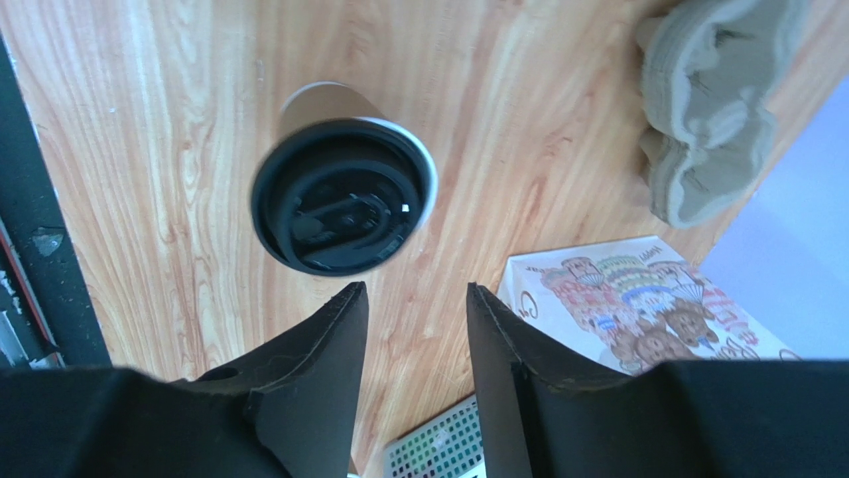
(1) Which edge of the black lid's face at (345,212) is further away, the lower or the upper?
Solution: Lower.
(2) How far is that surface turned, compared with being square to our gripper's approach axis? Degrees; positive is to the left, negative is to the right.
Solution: -18
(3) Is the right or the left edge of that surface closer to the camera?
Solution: Left.
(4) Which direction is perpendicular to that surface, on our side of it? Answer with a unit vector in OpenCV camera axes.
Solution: (0.32, 0.63, -0.71)
